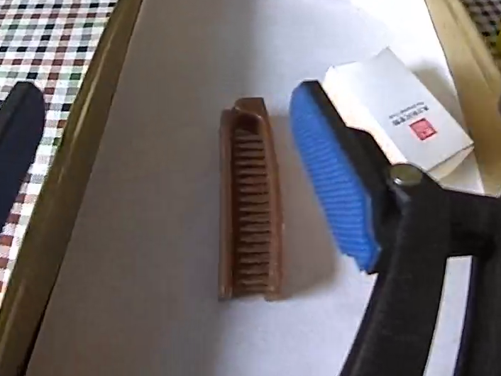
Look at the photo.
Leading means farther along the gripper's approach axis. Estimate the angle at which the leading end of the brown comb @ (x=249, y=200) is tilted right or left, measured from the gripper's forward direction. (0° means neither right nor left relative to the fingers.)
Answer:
right by 4 degrees
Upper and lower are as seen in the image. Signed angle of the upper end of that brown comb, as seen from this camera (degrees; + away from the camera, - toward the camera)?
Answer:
28
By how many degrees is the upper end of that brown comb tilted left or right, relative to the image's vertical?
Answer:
left by 3 degrees
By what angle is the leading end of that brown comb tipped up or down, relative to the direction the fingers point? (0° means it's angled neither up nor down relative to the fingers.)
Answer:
up by 18 degrees
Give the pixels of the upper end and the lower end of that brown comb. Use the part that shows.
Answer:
(x=242, y=98) and (x=253, y=300)
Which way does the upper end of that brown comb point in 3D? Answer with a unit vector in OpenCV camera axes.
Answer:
x=-0.07, y=-0.88, z=0.47
